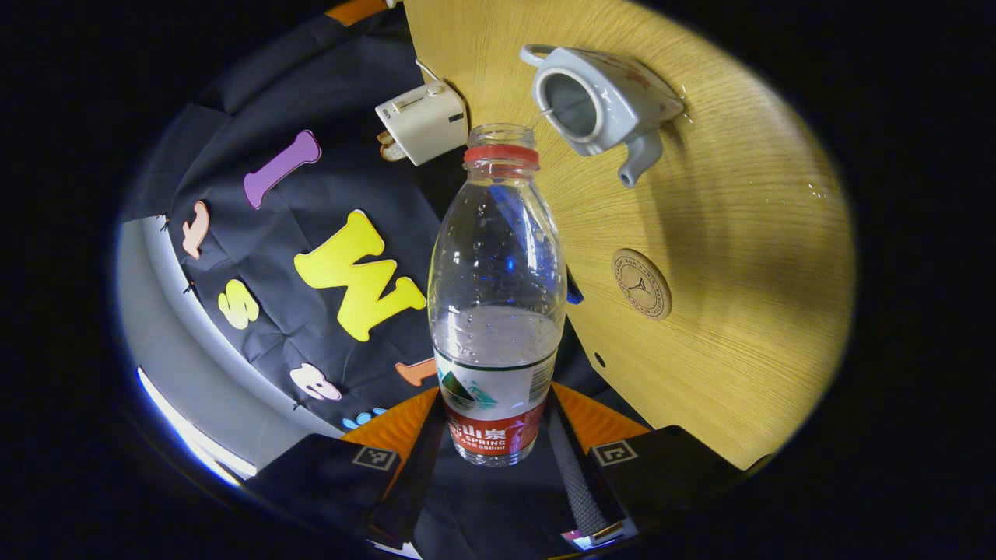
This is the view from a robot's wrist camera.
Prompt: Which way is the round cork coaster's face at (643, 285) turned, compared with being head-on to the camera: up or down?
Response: down

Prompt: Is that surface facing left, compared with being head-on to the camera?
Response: yep

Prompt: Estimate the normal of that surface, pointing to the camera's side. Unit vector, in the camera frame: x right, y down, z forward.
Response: x=-0.87, y=0.49, z=-0.03

